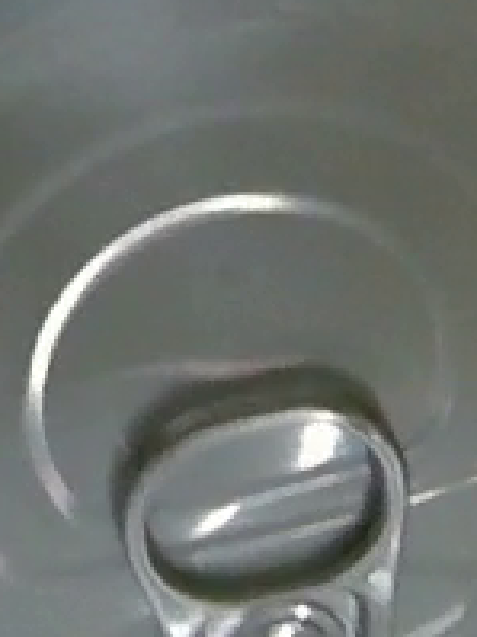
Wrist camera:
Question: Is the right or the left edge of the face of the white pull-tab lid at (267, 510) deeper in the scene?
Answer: Right.

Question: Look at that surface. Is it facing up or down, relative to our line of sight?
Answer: Down.

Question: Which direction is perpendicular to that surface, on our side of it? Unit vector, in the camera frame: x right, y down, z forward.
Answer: x=0.22, y=0.58, z=-0.79

